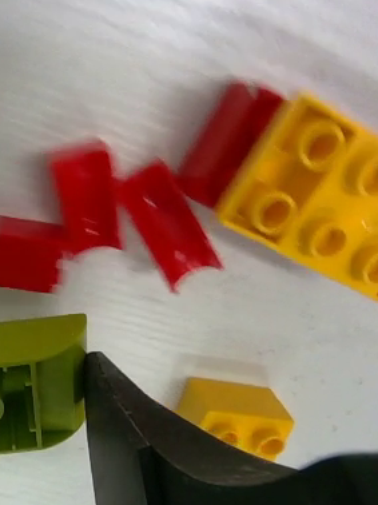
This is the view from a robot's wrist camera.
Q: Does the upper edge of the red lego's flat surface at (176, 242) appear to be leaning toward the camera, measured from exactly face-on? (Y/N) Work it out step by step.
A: Normal (right, down, forward): [0.25, 0.16, -0.96]
Result: Y
